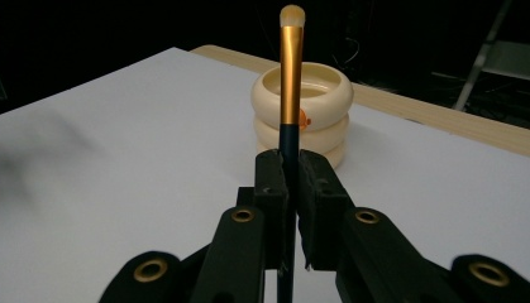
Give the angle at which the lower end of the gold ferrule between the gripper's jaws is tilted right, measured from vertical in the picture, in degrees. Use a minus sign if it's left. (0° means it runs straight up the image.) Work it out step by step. Ends: lower (289, 124); upper (293, 27)
Result: -2
